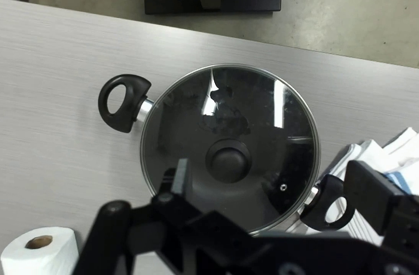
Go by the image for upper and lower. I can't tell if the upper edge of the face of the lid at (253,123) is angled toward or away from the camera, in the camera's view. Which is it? Toward.
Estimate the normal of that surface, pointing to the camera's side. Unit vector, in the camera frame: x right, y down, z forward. x=-0.18, y=0.24, z=-0.95
